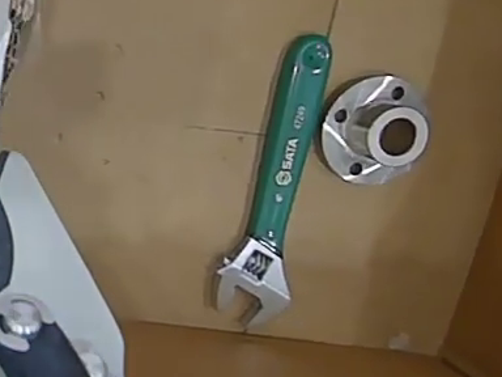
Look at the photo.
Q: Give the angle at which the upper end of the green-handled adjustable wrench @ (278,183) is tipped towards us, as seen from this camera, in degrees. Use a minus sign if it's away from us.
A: 7
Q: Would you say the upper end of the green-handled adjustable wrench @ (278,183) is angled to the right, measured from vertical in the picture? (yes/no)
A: yes
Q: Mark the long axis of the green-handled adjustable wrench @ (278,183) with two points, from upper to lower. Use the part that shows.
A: (312,34) and (242,326)
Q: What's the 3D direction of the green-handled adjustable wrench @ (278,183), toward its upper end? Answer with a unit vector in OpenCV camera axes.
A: (0.21, -0.97, -0.13)
